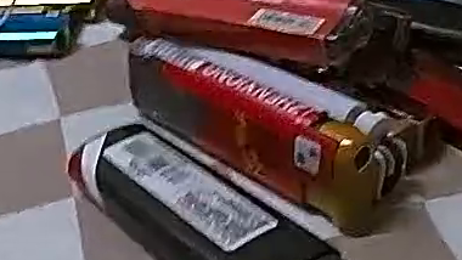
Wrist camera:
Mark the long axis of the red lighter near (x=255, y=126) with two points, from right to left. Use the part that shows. (x=384, y=199) and (x=125, y=56)
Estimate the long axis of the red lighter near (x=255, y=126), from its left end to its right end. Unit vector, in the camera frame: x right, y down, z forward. x=0.67, y=0.39, z=-0.63
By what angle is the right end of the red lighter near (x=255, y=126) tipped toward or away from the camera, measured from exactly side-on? toward the camera by 40°
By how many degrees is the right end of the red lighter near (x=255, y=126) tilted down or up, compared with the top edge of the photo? down by 29°
